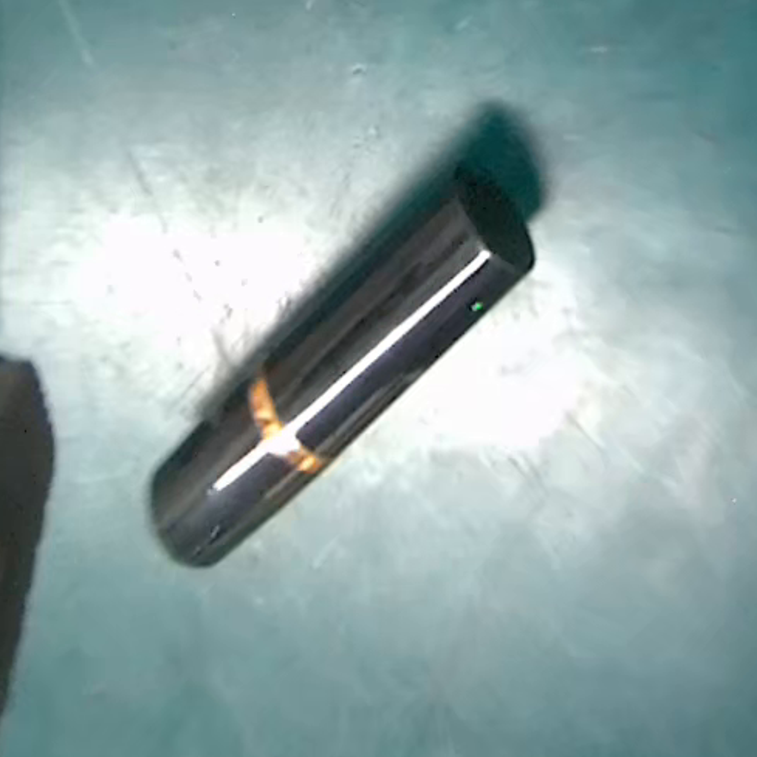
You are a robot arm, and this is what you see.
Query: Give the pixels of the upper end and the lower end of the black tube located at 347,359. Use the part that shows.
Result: 506,197 and 164,547
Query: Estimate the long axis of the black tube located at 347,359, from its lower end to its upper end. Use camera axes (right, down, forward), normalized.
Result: (0.67, -0.56, -0.48)
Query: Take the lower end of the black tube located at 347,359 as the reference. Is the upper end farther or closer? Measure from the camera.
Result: Closer
